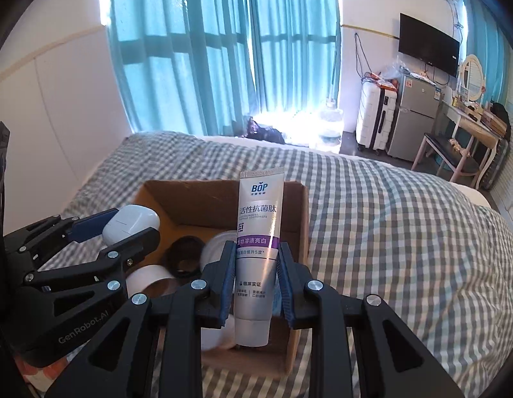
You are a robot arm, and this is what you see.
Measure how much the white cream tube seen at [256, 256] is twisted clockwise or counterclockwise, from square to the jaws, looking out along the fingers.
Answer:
Clockwise by 4 degrees.
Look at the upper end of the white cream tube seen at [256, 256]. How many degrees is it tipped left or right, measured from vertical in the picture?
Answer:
Right by 3 degrees.
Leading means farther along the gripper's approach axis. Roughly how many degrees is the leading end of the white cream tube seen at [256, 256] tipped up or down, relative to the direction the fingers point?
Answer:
Up by 56 degrees.
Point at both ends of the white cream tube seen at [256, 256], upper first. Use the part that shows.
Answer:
[261, 165] and [250, 346]
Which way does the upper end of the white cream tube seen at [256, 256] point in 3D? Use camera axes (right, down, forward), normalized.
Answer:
(0.06, -0.95, 0.31)
